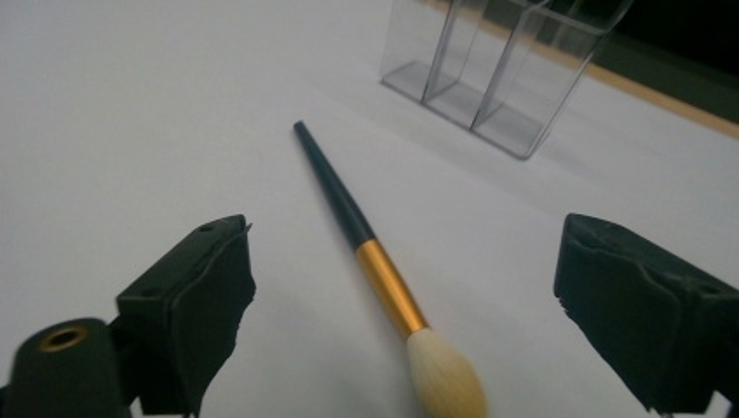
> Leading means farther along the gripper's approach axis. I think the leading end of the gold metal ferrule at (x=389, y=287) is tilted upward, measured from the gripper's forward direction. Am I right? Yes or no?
Yes.
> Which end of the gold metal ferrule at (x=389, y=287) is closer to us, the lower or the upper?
Lower.
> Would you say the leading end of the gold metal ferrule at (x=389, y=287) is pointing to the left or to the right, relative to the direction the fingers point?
Left.
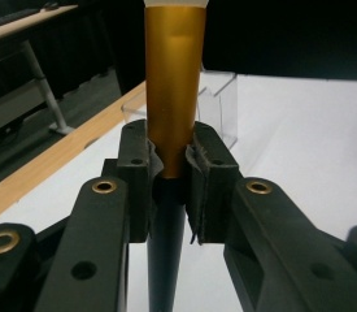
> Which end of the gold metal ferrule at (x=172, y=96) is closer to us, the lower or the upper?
Upper.
